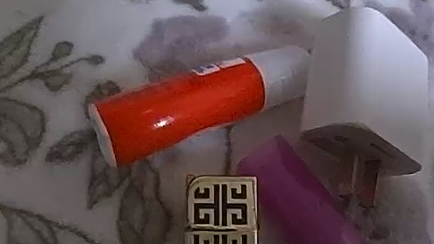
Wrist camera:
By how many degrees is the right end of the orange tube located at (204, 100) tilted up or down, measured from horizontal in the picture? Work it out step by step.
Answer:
Ends: right (311, 63); left (98, 142)
Result: 20 degrees up
